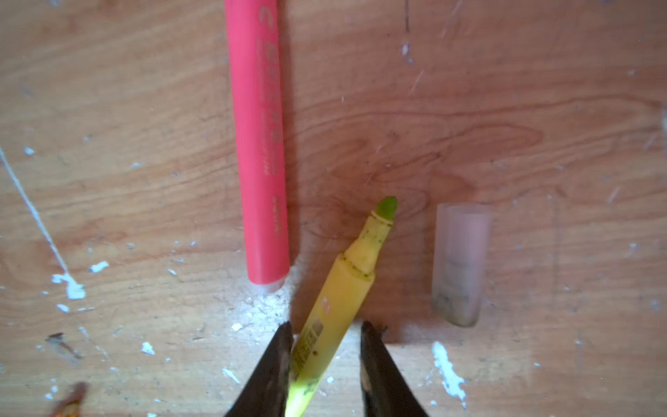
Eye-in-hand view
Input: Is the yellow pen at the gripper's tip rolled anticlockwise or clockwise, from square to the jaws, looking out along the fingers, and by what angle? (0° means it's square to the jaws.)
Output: Clockwise by 27 degrees
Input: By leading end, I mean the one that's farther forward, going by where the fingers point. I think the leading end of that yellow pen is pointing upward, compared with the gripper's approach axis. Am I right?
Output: Yes
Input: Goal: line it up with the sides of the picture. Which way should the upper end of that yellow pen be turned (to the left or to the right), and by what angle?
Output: Turn it left by 26 degrees
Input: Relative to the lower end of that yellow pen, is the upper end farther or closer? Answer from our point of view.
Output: Closer
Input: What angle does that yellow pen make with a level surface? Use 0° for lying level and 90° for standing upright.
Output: 9 degrees
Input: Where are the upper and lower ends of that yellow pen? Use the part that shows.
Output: x=391, y=195 and x=283, y=414
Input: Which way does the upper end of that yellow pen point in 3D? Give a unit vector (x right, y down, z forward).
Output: (0.44, -0.89, -0.13)
